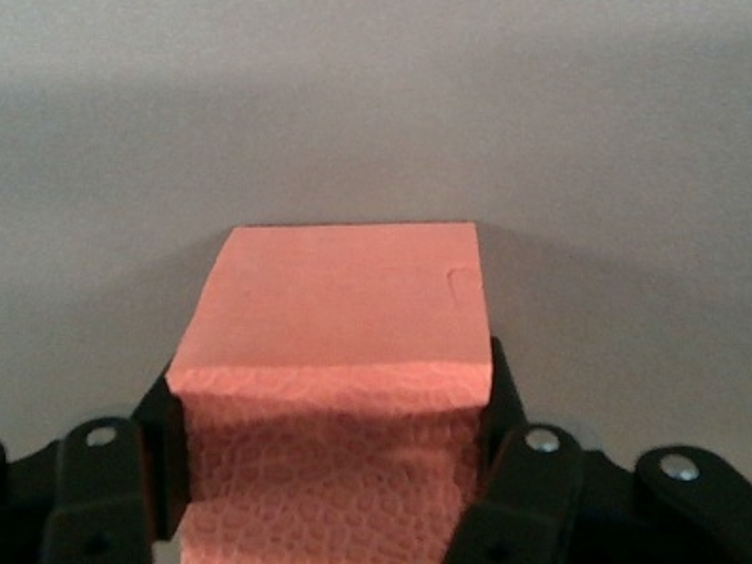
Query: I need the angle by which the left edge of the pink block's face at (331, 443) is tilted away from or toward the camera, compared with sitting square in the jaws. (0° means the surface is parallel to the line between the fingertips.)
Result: 1 degree away from the camera.
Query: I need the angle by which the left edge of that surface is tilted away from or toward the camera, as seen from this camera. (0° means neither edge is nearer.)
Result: 5 degrees away from the camera.
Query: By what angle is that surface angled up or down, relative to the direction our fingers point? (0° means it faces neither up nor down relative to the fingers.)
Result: 4 degrees down.
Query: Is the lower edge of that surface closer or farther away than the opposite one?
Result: Farther away.
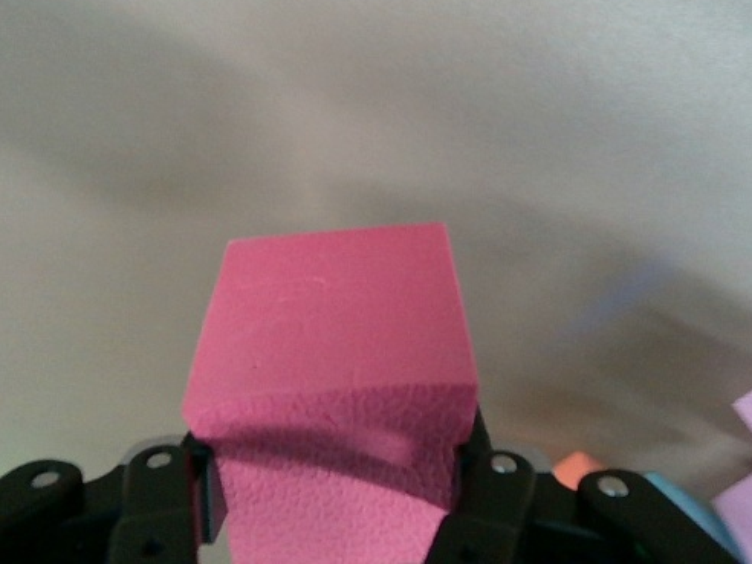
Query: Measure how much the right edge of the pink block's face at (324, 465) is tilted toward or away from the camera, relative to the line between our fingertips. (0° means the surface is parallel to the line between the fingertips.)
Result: 1 degree away from the camera.
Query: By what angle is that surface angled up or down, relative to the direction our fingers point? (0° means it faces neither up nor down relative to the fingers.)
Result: 21 degrees down.
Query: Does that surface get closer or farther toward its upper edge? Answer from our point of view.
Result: Closer.
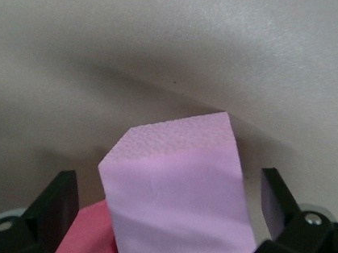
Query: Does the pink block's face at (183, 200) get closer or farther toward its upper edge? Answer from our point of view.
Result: Closer.
